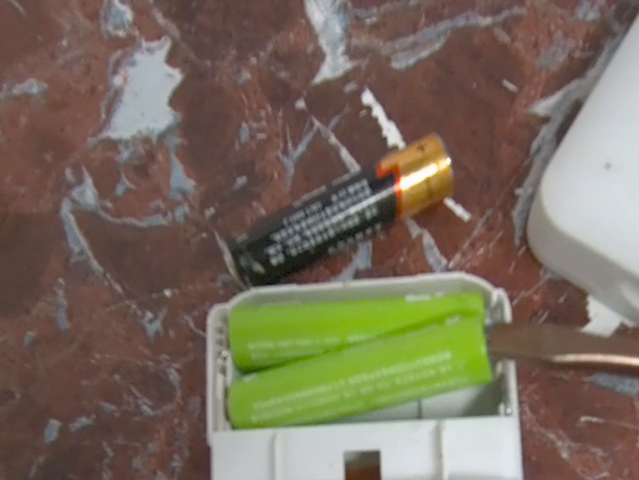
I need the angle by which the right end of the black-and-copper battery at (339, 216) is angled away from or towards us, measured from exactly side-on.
away from us by 4 deg
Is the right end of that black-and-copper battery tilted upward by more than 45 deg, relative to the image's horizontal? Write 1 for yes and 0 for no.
0
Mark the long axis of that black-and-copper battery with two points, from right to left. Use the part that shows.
(451, 158) and (231, 272)
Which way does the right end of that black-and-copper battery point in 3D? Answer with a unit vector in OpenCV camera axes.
x=0.91, y=-0.42, z=0.02
